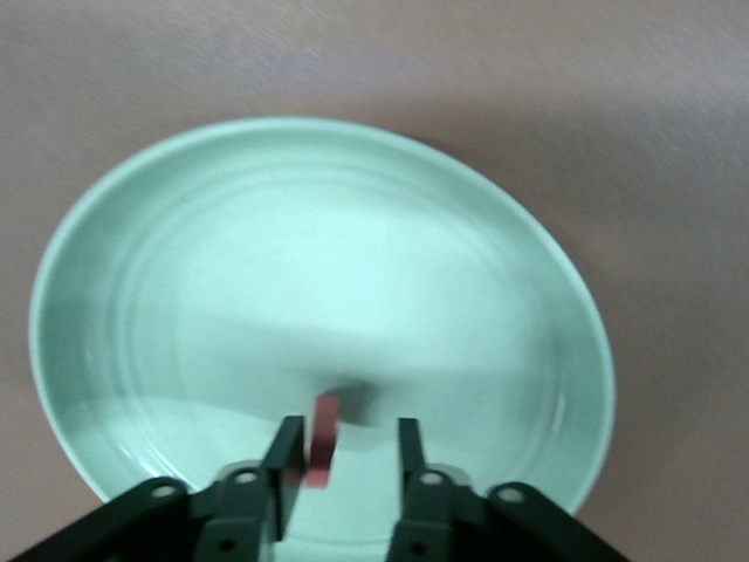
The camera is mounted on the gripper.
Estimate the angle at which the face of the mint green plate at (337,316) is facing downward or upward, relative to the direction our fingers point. 17 degrees down.
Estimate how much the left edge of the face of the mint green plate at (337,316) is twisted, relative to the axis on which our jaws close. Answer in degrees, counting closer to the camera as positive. -5
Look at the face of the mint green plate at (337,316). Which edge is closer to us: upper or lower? Upper.
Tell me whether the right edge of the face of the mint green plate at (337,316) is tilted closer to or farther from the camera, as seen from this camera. Closer.
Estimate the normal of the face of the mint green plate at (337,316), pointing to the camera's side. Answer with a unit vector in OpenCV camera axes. (-0.09, 0.36, -0.93)
